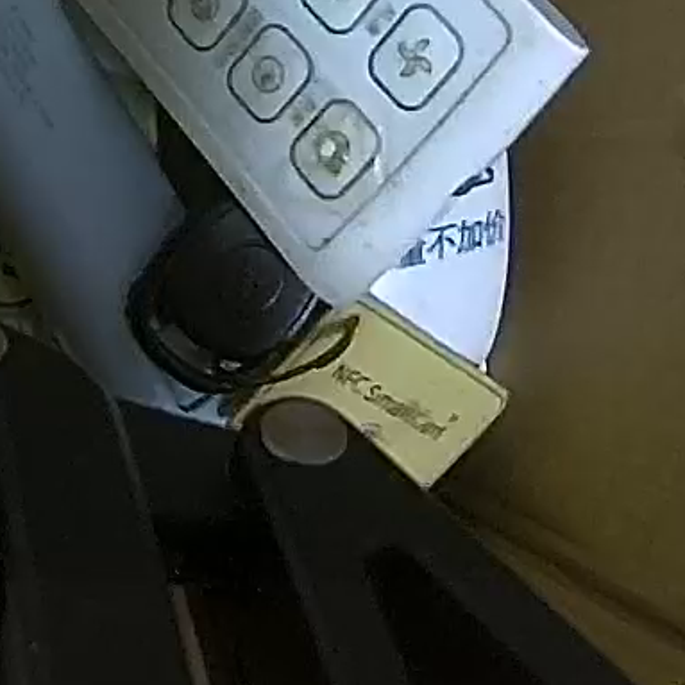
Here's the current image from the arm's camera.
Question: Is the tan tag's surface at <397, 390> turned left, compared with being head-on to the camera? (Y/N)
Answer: N

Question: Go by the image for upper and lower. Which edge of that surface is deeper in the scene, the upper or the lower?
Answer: Lower

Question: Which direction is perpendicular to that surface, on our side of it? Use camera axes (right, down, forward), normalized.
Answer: (0.43, 0.39, -0.82)

